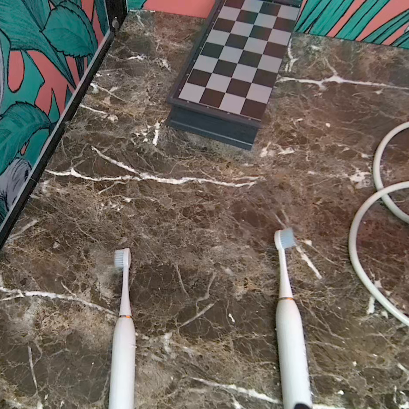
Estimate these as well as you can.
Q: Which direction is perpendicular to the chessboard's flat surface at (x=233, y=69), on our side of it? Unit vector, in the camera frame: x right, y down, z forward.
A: [0.11, -0.53, -0.84]
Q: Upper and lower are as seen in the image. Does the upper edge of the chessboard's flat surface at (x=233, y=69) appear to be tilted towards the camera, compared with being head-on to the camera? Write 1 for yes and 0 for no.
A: 0
